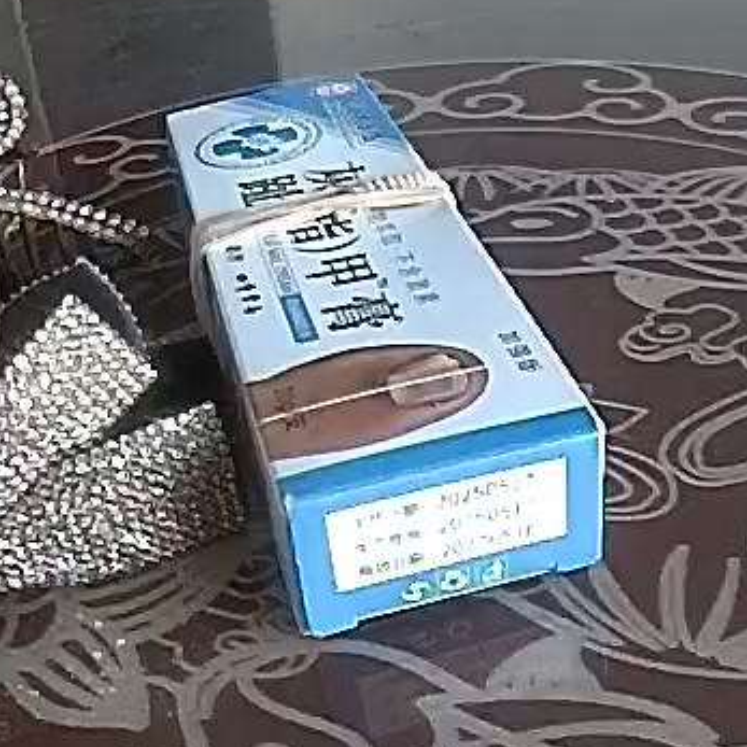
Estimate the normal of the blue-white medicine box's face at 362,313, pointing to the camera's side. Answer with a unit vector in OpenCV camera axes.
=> x=-0.14, y=-0.83, z=-0.54
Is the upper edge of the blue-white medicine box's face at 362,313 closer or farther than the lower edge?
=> Farther
